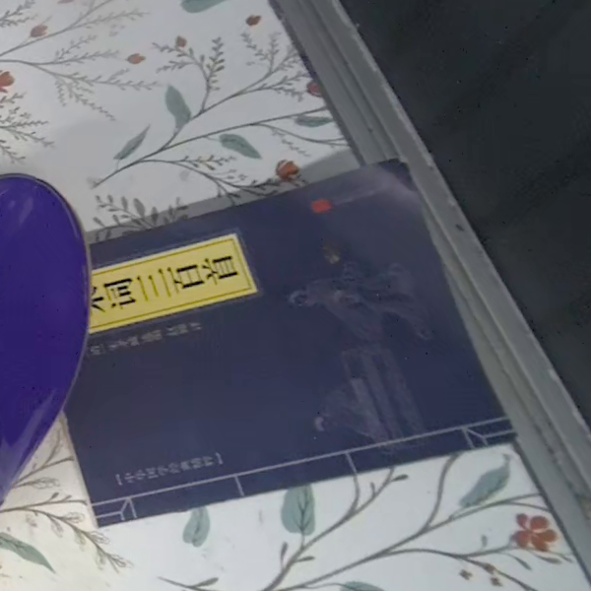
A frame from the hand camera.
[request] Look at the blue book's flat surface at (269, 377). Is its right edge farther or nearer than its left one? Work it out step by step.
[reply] Normal (right, down, forward): (0.38, -0.29, -0.88)
Result: farther
